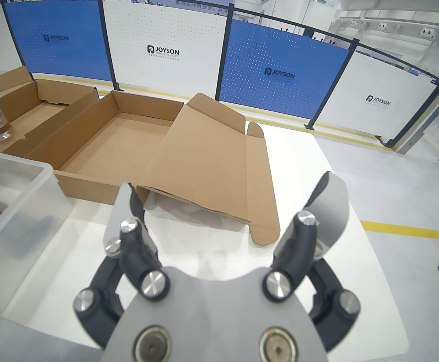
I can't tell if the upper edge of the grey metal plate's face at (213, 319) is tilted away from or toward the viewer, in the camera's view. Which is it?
away from the viewer
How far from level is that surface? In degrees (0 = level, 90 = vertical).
13 degrees
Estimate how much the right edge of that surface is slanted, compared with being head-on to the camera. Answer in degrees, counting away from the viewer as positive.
-1
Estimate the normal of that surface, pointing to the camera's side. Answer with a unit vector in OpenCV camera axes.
x=0.01, y=-0.75, z=-0.66
